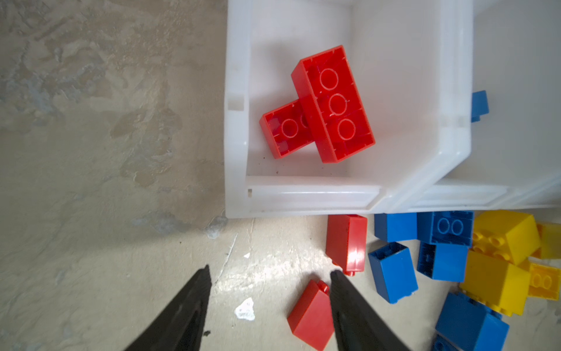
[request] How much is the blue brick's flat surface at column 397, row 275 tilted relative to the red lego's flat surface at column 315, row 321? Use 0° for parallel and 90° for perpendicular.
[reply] 2 degrees.
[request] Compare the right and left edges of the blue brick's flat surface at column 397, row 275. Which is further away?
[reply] Right.
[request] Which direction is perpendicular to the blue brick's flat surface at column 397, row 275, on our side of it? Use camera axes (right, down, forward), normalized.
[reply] [0.23, 0.00, -0.97]
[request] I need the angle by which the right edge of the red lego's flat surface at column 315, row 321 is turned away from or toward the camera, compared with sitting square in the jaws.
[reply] Away by 12 degrees.
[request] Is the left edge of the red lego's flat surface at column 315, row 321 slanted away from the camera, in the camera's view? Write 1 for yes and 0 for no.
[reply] 0
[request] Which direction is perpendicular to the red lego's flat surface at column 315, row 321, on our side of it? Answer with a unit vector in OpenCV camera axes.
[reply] [0.26, 0.01, -0.96]
